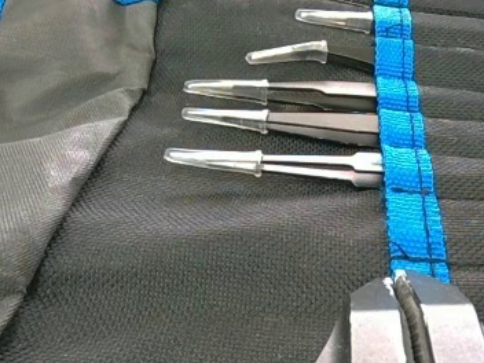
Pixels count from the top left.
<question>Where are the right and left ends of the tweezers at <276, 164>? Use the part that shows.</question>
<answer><382, 171> and <164, 157></answer>
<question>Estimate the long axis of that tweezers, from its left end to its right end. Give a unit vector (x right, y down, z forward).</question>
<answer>[0.97, 0.05, -0.25]</answer>
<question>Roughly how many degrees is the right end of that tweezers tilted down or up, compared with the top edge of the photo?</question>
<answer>4 degrees down.</answer>
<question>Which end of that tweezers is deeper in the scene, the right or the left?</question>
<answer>The left end.</answer>
